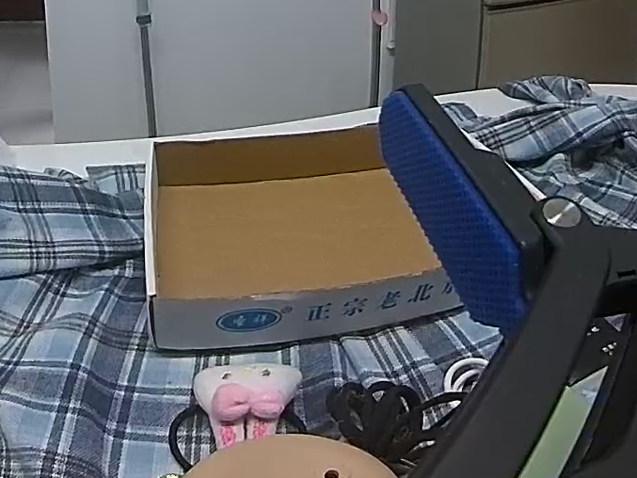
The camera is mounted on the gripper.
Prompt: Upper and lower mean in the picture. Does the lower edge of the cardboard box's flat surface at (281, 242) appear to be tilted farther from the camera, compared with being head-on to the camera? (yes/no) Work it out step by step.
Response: Normal (right, down, forward): x=0.09, y=-0.81, z=-0.57
Result: No

